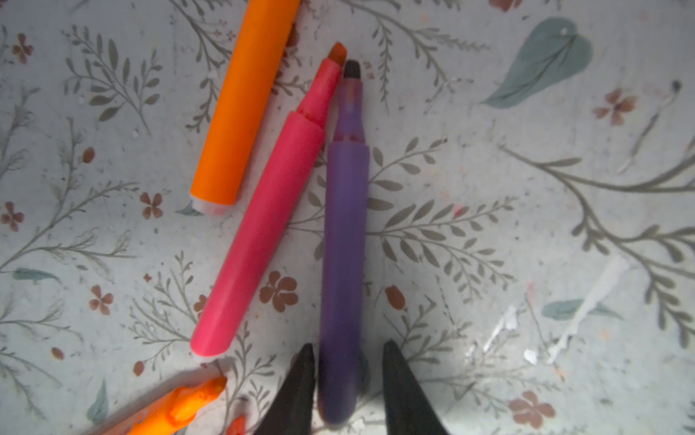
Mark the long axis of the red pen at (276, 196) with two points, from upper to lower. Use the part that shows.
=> (342, 45) and (205, 357)
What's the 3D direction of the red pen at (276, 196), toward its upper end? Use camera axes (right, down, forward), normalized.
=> x=0.46, y=-0.88, z=-0.14
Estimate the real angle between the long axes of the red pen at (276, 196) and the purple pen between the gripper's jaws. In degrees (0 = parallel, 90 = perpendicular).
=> 25 degrees
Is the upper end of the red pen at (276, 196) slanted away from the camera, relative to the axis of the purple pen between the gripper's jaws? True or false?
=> False
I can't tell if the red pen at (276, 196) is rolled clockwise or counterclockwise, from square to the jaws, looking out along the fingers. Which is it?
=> Clockwise
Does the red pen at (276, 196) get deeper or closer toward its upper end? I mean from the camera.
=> Closer
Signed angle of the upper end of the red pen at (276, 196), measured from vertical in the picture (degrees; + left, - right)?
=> -24
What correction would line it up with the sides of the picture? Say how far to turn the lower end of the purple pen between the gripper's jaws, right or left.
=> Turn it right by 2 degrees
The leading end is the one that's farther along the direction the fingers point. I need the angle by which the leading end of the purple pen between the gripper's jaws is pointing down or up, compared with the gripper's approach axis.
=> Up by 67 degrees
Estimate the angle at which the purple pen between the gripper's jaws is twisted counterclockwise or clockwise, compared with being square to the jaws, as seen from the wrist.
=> Clockwise by 3 degrees
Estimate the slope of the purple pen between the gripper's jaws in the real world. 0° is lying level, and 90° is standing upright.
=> 2 degrees
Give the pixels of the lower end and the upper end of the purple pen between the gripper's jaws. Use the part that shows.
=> (337, 426) and (352, 60)
